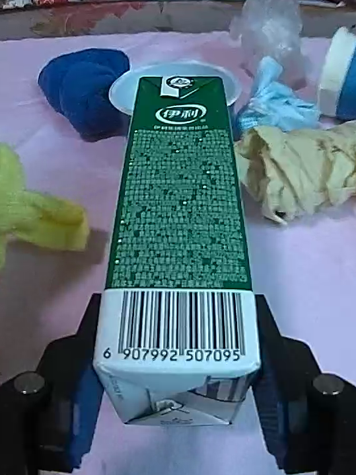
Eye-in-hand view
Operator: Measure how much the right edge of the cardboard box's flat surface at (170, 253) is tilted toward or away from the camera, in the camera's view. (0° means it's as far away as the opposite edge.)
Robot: toward by 4°
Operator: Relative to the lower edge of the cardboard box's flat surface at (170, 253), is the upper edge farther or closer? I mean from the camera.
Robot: farther
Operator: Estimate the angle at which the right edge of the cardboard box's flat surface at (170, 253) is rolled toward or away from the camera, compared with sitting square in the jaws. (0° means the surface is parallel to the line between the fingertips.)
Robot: toward by 3°
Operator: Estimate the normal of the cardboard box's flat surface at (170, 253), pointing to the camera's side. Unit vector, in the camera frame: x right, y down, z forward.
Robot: x=-0.04, y=-0.63, z=-0.77
